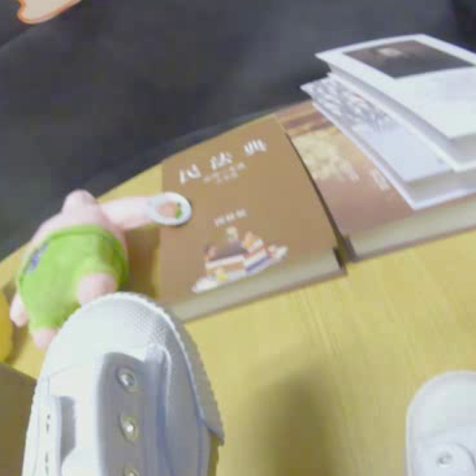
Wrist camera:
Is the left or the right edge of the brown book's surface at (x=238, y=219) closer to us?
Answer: the right edge
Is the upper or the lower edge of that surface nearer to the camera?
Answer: the lower edge
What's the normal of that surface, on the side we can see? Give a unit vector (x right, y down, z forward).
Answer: (-0.45, -0.62, -0.64)
